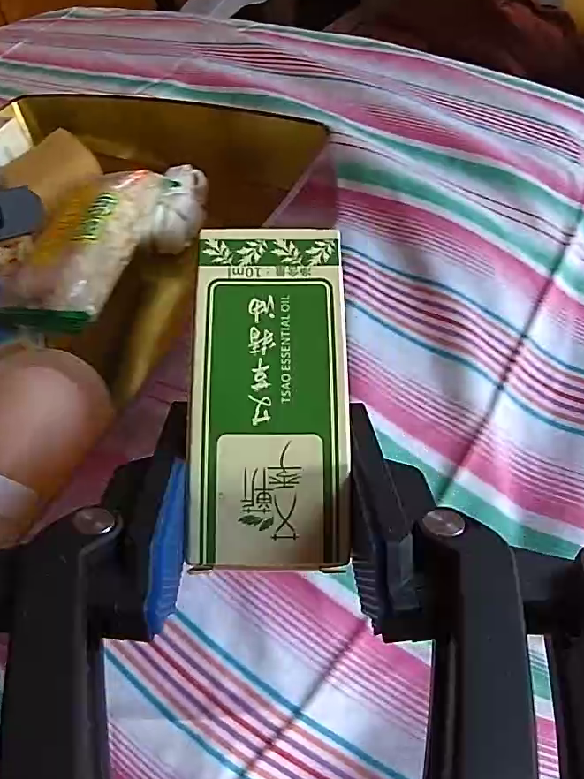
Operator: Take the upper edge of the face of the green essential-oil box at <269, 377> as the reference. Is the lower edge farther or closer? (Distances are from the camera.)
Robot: Closer
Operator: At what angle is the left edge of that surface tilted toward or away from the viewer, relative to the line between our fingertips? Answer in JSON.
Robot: {"direction": "away", "degrees": 1}
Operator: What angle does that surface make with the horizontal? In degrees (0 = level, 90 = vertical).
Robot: 21°
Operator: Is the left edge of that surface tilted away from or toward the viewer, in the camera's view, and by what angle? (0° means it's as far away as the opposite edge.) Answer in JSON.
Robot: {"direction": "none", "degrees": 0}
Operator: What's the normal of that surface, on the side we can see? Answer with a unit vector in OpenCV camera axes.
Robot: [0.03, -0.20, -0.98]
